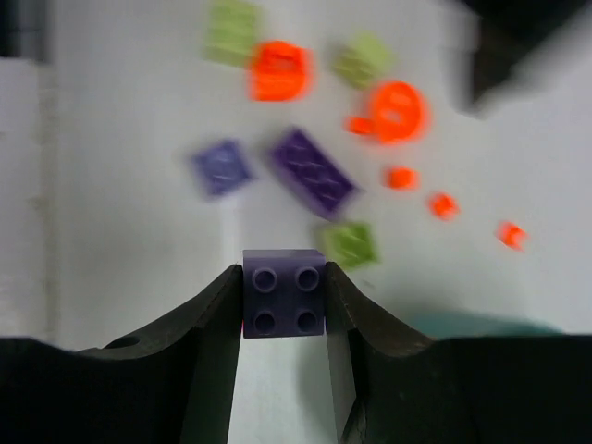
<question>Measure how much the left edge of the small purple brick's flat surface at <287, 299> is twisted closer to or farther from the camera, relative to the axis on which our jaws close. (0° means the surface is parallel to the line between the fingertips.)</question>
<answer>9 degrees closer to the camera</answer>
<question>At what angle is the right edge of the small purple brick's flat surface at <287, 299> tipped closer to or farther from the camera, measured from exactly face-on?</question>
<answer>8 degrees farther from the camera</answer>
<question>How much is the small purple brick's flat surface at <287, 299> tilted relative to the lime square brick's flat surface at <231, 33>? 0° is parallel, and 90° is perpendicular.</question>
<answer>6 degrees</answer>
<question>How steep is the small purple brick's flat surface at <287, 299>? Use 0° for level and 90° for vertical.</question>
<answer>12 degrees</answer>
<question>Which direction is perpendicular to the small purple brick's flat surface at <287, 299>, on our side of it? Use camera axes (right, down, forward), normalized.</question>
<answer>(0.15, 0.03, -0.99)</answer>
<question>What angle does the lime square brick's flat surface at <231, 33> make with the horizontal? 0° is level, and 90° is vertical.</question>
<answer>7 degrees</answer>
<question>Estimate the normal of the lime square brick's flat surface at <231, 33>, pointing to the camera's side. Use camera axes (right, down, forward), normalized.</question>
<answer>(0.19, -0.07, -0.98)</answer>
